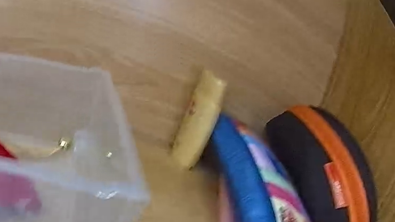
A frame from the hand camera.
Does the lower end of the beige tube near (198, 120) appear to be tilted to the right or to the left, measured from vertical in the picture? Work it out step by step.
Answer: Ends: lower (179, 167); upper (214, 73)
Result: To the left
